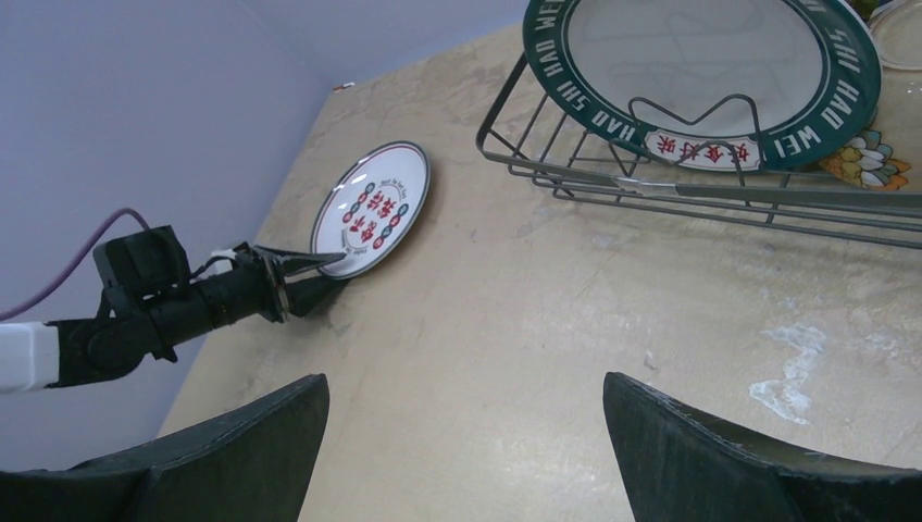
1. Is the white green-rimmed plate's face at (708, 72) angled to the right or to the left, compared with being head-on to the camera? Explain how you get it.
Normal (right, down, forward): x=-0.50, y=0.85, z=-0.16
Result: Left.
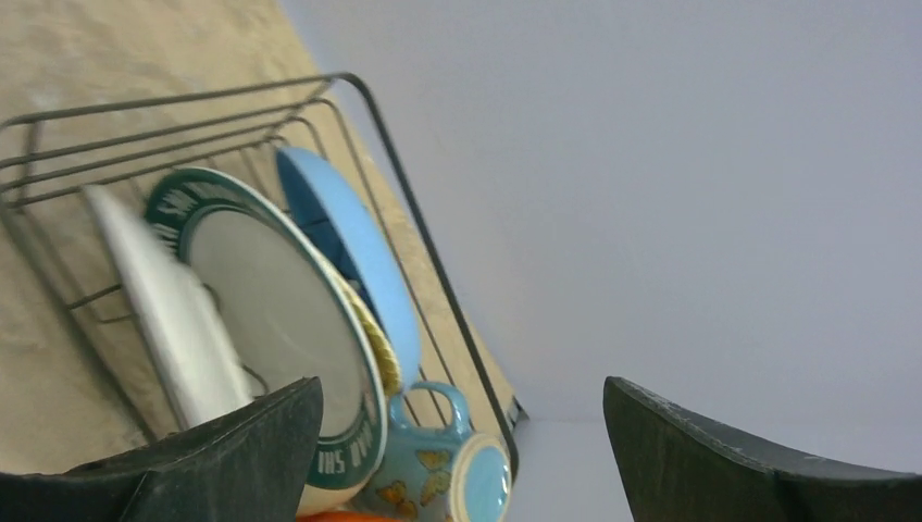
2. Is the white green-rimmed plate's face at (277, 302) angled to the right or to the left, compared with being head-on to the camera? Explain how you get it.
Normal (right, down, forward): x=-0.48, y=0.37, z=-0.80
Result: Left.
